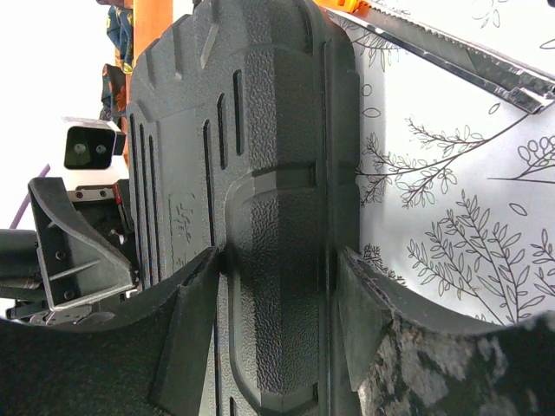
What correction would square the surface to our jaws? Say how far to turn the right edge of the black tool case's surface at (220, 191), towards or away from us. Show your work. Normal (right, down, forward): x=-0.78, y=0.07, z=-0.62
Line between the fingertips: x=1.00, y=0.00, z=-0.02
Result: turn it away from us by 50°
